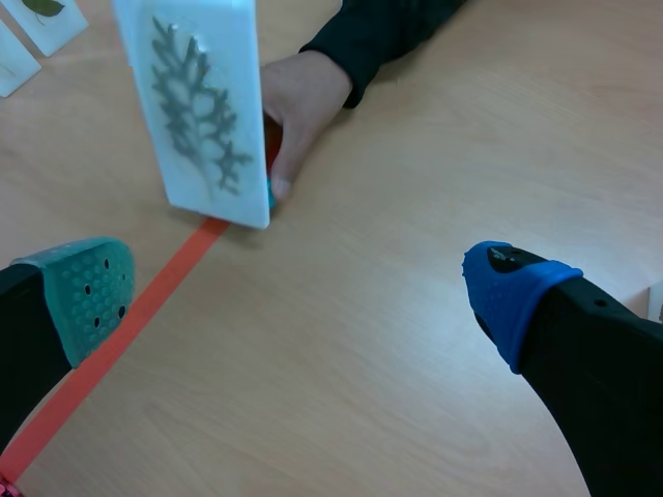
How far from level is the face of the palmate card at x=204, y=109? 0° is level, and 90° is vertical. 65 degrees
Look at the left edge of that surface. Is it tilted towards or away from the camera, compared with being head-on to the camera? away
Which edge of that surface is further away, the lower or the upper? lower
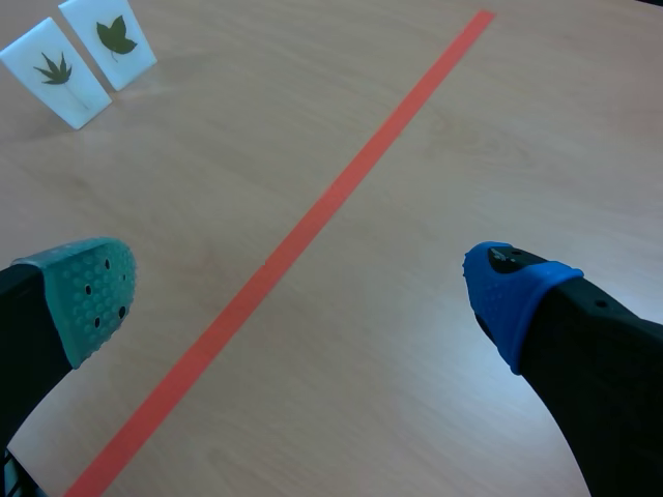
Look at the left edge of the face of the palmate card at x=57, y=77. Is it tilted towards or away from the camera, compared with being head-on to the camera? towards
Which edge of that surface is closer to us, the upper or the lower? upper
